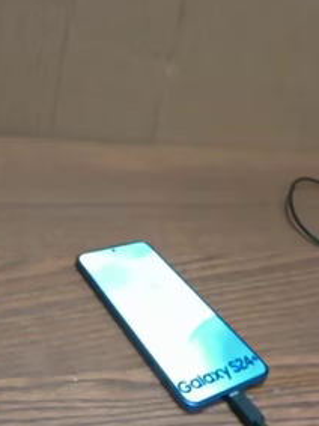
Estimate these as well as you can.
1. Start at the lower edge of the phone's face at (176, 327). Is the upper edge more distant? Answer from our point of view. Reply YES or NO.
YES
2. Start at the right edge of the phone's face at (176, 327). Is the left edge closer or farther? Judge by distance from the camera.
closer
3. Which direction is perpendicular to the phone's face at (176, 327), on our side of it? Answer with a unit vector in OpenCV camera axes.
[0.21, -0.83, -0.51]
